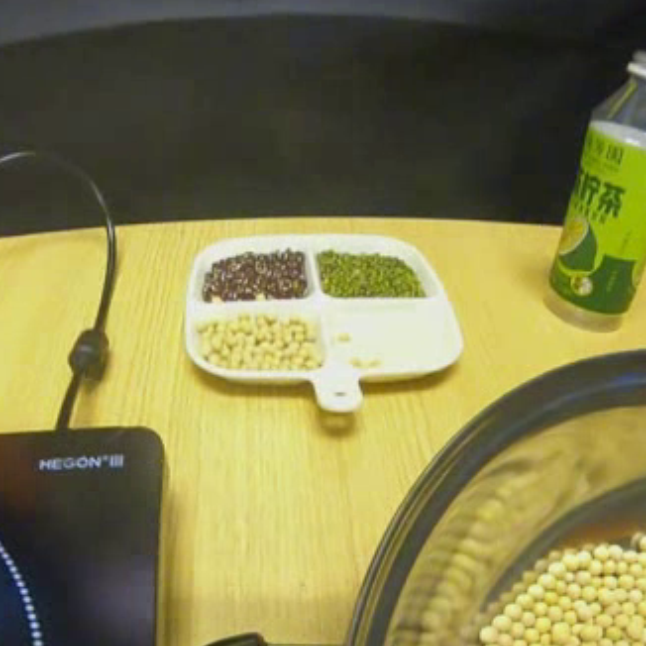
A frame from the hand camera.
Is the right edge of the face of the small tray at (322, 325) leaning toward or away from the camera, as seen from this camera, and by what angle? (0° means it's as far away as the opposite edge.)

away by 4°

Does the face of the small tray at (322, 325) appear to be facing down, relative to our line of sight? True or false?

false

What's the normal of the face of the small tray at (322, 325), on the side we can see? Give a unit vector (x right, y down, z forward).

x=0.04, y=-0.80, z=-0.60

